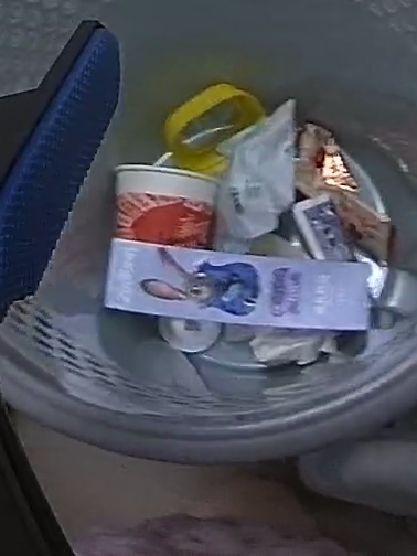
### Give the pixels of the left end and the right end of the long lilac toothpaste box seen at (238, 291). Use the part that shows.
(107, 271) and (370, 301)

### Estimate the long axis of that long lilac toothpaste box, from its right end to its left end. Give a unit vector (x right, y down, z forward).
x=-0.99, y=-0.12, z=-0.04

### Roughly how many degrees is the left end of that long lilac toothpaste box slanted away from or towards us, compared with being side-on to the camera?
towards us by 5°

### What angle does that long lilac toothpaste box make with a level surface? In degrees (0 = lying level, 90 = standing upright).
11°

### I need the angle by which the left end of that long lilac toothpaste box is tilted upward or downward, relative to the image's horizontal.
upward by 6°

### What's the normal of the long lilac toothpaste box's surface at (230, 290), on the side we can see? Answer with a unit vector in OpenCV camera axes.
x=0.04, y=-0.02, z=-1.00

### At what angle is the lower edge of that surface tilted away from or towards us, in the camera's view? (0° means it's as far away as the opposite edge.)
0°

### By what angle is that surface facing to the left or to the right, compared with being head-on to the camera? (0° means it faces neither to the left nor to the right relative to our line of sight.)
to the right by 4°

